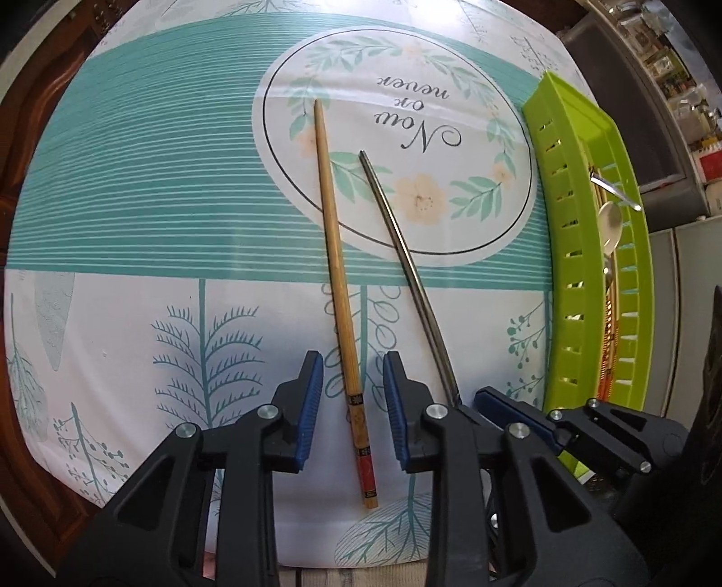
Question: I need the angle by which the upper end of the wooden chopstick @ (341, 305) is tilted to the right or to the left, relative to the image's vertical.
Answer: to the left by 8°

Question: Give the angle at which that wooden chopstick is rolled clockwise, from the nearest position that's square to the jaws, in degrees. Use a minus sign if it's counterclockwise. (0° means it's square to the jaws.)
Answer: -8

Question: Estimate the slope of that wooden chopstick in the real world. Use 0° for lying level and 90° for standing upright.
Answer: 1°

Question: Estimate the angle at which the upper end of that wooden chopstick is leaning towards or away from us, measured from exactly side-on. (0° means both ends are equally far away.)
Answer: 0°

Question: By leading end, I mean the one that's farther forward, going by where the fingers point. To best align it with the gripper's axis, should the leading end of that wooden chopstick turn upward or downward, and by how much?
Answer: turn it downward by 70°

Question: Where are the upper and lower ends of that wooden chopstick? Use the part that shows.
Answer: (317, 99) and (371, 509)

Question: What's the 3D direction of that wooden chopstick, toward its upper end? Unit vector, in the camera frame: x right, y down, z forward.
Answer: x=-0.13, y=-0.99, z=0.04

